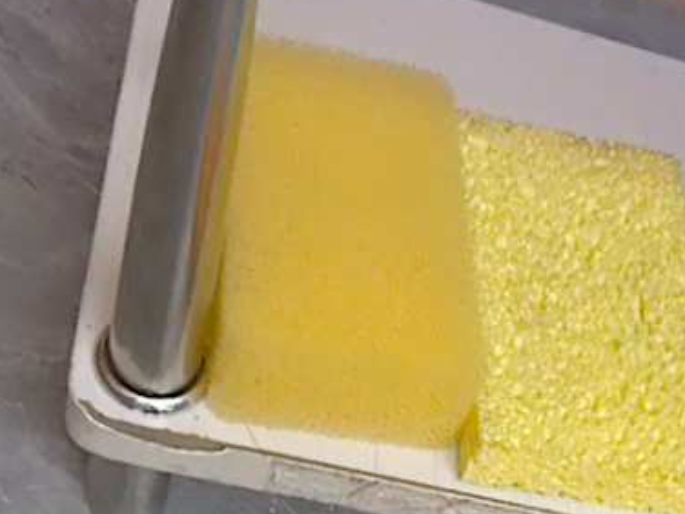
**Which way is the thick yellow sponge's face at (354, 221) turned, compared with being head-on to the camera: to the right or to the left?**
to the right

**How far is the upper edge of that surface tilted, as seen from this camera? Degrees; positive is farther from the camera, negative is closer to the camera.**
46

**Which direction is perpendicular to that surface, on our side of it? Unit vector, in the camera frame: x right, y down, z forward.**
x=0.28, y=-0.67, z=-0.68

